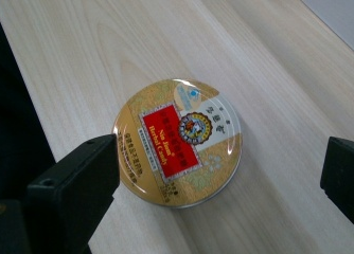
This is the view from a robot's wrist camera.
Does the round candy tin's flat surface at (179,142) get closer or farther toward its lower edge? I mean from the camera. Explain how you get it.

Normal (right, down, forward): (-0.14, -0.32, -0.94)
Result: closer

